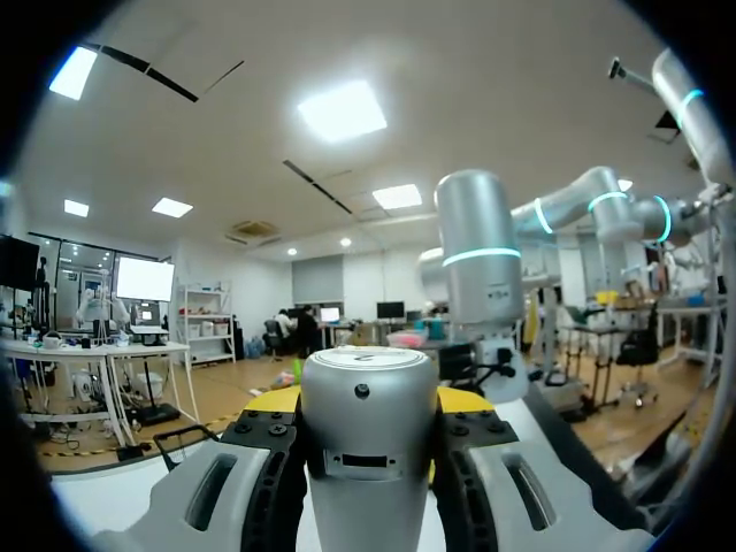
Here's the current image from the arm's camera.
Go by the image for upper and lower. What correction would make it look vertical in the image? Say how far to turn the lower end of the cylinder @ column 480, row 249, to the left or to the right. Turn it left by 8 degrees
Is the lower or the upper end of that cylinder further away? Upper
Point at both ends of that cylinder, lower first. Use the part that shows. column 488, row 329 and column 464, row 170
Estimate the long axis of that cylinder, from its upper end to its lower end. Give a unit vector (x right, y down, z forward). x=0.05, y=0.98, z=-0.17
